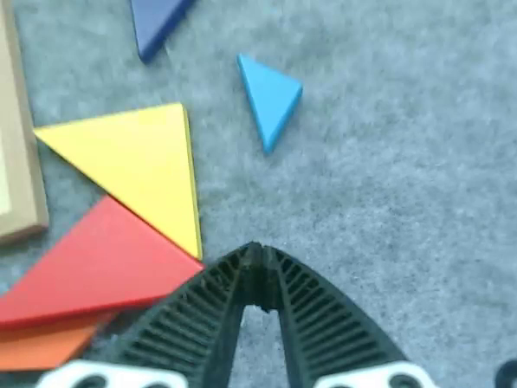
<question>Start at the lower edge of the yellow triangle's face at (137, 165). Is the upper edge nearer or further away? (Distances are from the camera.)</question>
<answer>further away</answer>
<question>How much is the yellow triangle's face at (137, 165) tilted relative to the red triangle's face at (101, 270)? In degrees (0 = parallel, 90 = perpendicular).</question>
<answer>11°</answer>
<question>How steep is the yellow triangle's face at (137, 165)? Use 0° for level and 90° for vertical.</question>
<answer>1°</answer>
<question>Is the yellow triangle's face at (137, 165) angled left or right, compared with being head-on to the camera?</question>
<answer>left</answer>
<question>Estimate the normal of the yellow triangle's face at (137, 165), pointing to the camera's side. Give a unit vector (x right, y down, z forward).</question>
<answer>(-0.13, -0.22, -0.97)</answer>
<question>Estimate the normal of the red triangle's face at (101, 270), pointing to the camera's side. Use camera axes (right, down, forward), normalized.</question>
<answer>(-0.13, -0.40, -0.91)</answer>
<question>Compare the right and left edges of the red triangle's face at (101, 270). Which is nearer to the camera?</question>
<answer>right</answer>
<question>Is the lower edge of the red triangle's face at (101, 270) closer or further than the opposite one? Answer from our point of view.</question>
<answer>closer</answer>
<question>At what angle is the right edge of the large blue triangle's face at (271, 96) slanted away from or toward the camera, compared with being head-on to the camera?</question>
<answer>toward by 5°</answer>
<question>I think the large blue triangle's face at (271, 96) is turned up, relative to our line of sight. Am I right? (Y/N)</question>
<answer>Y</answer>
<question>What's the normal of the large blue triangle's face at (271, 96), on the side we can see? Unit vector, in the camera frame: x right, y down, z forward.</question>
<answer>(-0.11, -0.19, -0.97)</answer>
